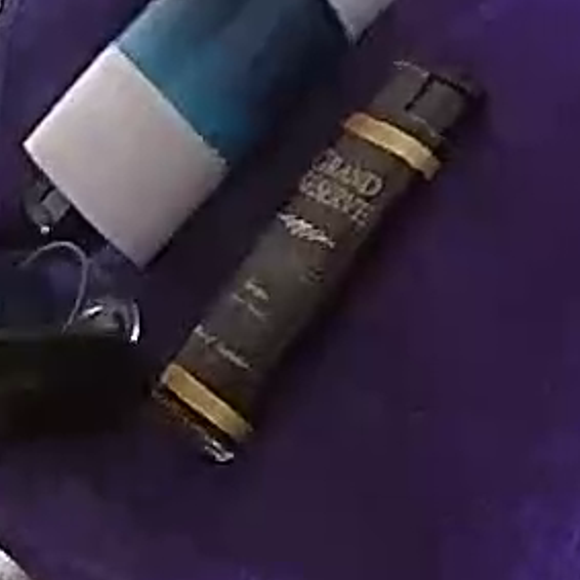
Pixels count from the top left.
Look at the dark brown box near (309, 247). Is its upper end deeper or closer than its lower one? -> deeper
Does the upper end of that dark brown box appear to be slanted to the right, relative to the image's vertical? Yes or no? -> yes
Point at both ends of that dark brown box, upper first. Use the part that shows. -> (449, 65) and (180, 436)
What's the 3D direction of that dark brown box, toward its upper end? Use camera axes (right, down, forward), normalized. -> (0.60, -0.80, 0.11)
